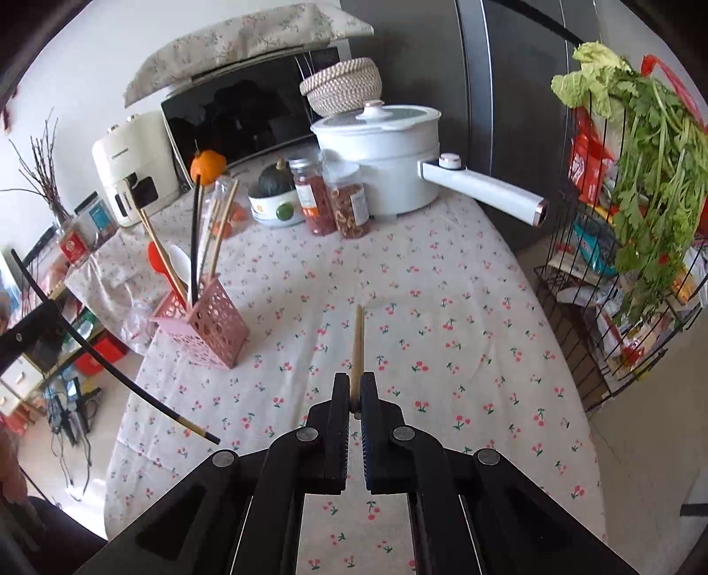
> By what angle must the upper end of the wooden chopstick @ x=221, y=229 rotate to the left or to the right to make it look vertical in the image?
turn it left by 14°
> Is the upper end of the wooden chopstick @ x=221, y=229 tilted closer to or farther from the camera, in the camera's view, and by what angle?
closer by 17°
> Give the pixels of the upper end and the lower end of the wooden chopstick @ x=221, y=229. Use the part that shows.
x=236, y=179 and x=210, y=281
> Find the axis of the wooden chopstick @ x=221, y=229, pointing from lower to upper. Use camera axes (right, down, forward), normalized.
[0.39, -0.86, -0.33]
